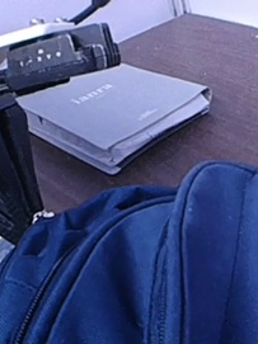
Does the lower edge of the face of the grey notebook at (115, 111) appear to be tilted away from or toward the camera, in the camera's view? toward the camera
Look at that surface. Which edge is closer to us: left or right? the right edge
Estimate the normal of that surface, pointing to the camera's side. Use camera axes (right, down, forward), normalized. [-0.19, -0.77, -0.61]
